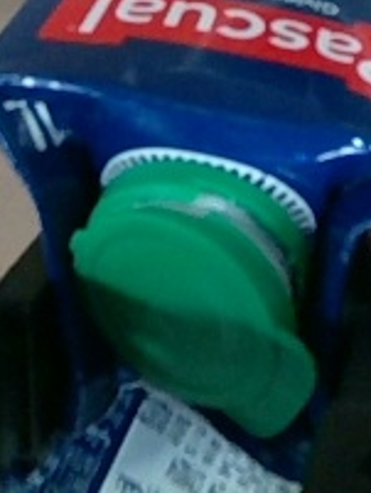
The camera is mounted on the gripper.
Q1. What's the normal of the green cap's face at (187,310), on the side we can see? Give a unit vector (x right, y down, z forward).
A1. x=-0.35, y=0.65, z=-0.67

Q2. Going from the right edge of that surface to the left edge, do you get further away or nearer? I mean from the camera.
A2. Further away.

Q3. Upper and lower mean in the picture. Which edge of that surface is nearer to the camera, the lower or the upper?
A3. Upper.

